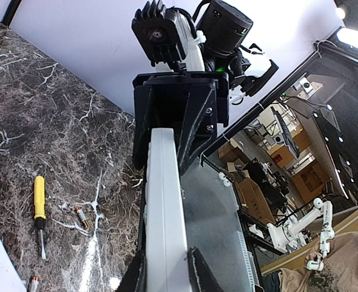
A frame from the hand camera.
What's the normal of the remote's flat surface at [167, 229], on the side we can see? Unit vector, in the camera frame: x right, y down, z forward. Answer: [0.06, -0.84, -0.54]
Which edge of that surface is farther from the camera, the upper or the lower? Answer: the upper edge
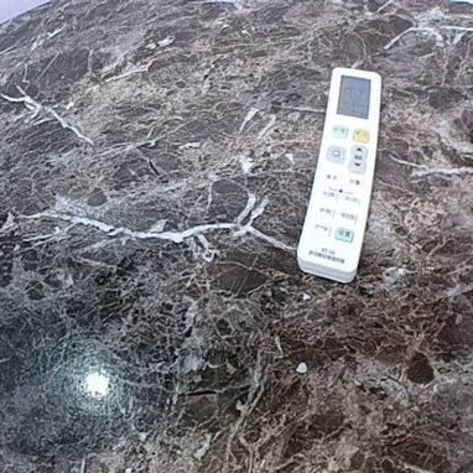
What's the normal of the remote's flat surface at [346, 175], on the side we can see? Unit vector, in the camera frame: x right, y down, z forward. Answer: [-0.19, -0.43, -0.88]
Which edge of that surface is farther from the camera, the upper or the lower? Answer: the upper edge
